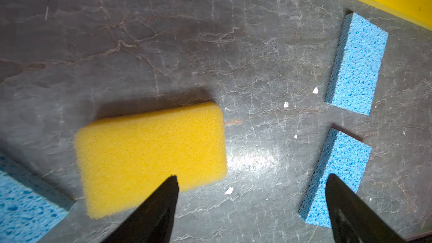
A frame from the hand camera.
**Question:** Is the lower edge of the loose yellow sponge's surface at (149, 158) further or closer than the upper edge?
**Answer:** Further.

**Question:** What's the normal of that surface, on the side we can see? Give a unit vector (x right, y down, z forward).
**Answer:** x=0.18, y=0.24, z=-0.95

